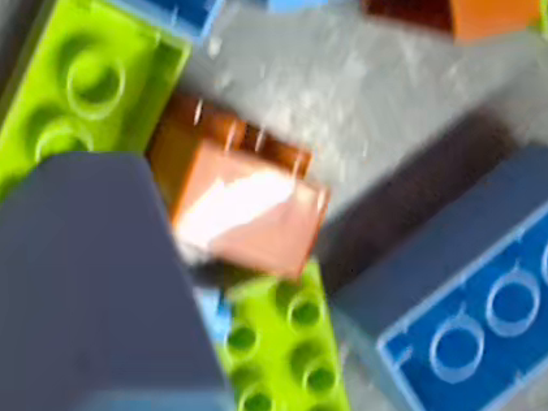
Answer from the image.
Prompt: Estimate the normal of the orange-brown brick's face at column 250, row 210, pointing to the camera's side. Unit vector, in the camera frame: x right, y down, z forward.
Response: (0.44, 0.31, -0.84)

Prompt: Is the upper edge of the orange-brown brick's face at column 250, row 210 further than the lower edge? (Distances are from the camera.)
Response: No.

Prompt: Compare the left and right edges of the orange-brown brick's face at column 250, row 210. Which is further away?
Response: Right.

